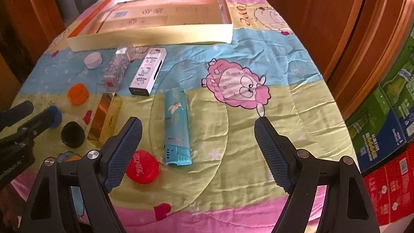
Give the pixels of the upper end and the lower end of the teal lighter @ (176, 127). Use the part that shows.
(174, 88) and (180, 165)
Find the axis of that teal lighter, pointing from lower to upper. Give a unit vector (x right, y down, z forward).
[-0.17, -0.85, 0.50]
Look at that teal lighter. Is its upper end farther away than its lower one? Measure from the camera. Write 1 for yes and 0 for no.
1
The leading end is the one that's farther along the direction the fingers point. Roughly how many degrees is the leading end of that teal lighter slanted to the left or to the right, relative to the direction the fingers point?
To the left by 9 deg
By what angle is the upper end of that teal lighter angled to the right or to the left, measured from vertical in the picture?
To the left by 5 deg
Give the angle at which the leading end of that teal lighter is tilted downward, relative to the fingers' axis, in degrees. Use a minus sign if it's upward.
-30
